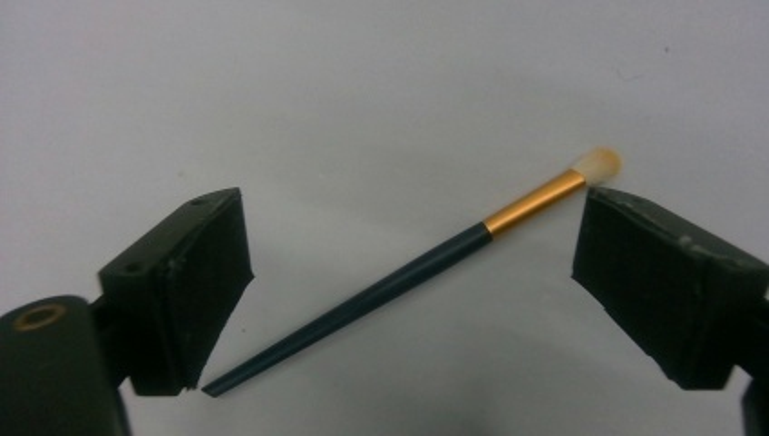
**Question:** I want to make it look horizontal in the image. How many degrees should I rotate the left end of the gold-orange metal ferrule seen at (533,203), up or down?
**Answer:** turn it up by 30 degrees

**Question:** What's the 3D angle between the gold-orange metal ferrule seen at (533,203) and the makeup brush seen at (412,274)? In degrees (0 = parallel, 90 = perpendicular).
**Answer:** 1 degree

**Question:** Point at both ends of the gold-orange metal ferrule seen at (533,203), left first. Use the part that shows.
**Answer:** (488,229) and (582,174)

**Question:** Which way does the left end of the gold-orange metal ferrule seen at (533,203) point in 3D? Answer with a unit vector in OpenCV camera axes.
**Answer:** (-0.86, 0.50, 0.03)

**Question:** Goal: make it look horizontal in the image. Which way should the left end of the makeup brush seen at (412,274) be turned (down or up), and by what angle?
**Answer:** turn it up by 30 degrees

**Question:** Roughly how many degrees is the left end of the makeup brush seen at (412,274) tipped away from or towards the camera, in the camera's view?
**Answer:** away from the camera by 4 degrees

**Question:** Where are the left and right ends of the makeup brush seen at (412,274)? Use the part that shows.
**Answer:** (205,394) and (617,153)

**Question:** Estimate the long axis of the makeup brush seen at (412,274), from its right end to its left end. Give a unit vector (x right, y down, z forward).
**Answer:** (-0.86, 0.51, 0.04)

